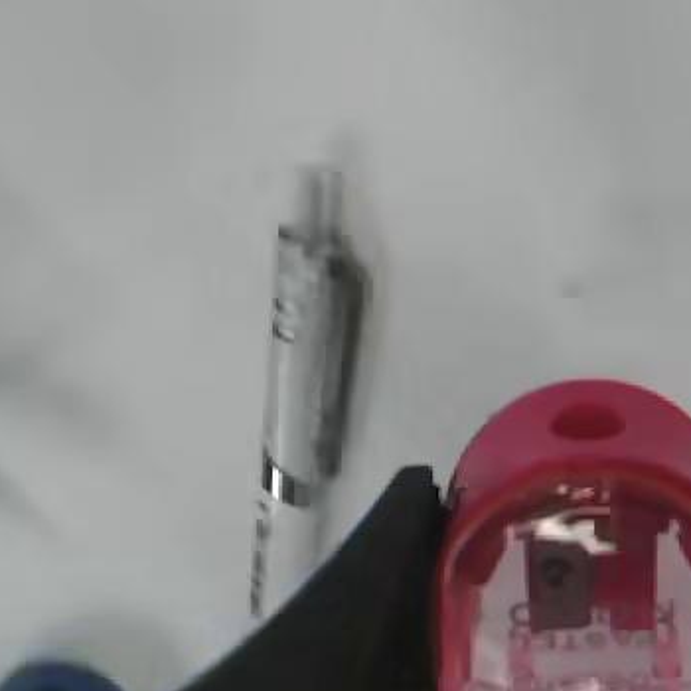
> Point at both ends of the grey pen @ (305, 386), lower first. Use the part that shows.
(281, 619) and (327, 167)
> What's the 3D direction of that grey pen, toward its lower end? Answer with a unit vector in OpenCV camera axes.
x=-0.09, y=0.93, z=0.36
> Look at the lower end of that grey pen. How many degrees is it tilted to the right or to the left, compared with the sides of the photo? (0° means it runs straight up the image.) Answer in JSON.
{"direction": "left", "degrees": 6}
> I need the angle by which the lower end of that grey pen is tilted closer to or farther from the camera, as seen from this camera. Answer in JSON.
{"direction": "farther", "degrees": 25}
